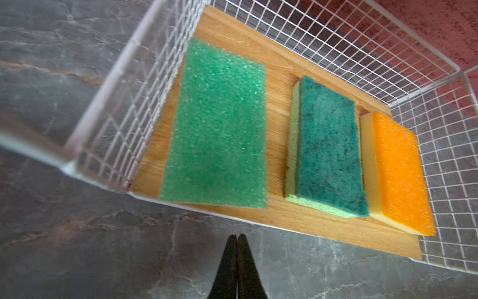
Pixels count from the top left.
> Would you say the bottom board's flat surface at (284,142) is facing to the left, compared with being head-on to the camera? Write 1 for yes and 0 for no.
0
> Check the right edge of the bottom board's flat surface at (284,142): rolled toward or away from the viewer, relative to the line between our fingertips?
away from the viewer
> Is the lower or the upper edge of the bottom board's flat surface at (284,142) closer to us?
the lower edge
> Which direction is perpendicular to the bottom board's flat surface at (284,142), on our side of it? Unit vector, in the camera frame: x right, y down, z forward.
[0.37, -0.31, -0.88]
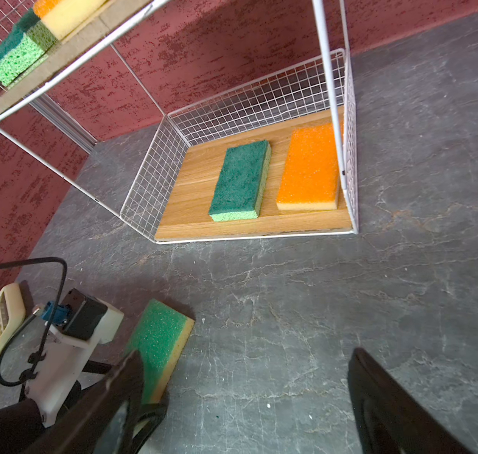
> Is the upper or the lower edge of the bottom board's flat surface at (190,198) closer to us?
the lower edge
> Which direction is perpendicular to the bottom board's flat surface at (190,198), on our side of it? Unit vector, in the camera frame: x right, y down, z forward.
[-0.44, -0.51, -0.74]
